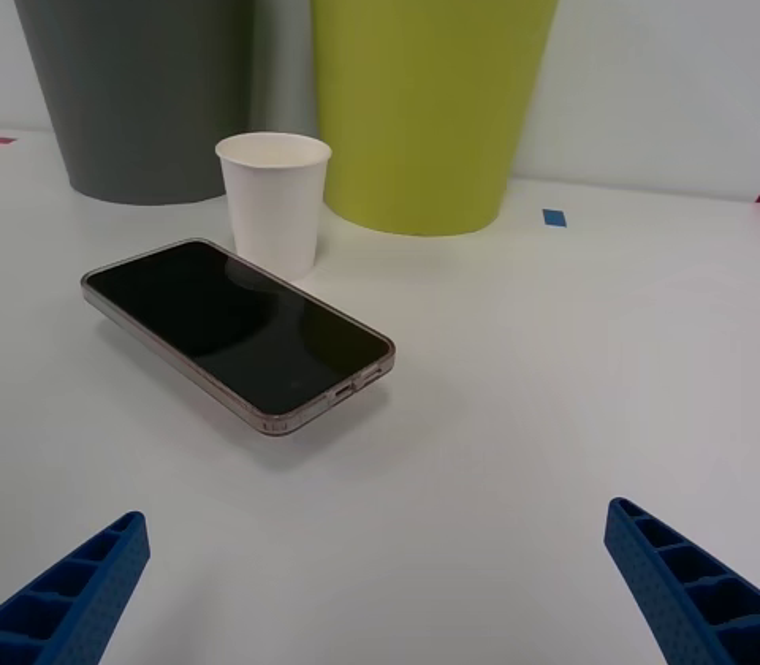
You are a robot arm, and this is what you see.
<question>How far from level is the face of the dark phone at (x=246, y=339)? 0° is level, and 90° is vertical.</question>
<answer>1 degree</answer>
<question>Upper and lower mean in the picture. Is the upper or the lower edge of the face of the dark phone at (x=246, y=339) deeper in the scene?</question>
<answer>the upper edge</answer>
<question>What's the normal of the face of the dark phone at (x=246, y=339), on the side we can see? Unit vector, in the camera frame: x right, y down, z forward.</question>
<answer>[0.07, -0.83, -0.55]</answer>
